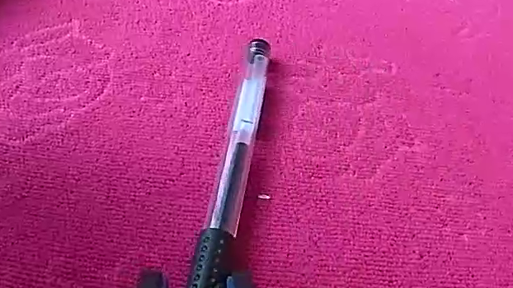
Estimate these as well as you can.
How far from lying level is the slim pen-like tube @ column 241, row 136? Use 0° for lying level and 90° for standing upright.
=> 1°
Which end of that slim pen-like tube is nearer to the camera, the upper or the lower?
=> Lower
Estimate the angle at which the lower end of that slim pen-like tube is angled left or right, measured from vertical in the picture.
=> Left by 12°
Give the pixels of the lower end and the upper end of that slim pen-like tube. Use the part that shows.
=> column 221, row 233 and column 261, row 39
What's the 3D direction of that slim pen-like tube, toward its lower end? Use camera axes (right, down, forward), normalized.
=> (-0.13, 0.75, -0.65)
